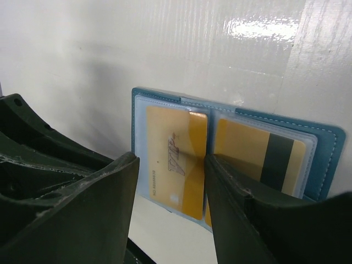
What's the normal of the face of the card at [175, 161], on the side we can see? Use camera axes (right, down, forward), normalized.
[-0.61, 0.21, -0.76]
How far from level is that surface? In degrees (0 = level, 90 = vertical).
1 degree
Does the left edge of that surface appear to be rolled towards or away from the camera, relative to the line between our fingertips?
Away
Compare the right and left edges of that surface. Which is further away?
Left
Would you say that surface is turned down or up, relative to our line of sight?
Down
